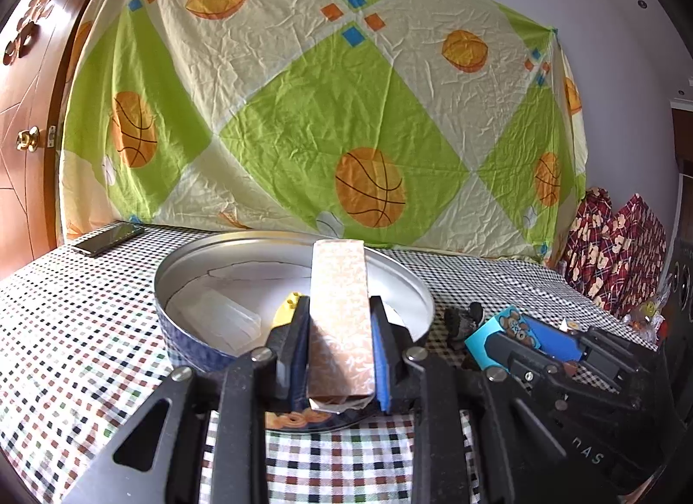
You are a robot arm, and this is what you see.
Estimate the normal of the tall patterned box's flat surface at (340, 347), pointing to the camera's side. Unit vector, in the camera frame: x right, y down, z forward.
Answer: x=-0.03, y=-0.59, z=-0.81
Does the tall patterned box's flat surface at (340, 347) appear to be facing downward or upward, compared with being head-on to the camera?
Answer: upward
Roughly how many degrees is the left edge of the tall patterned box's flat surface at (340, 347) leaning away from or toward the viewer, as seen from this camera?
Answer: away from the viewer by 3°
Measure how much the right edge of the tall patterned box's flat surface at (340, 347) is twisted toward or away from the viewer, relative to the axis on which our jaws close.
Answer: toward the viewer by 4°
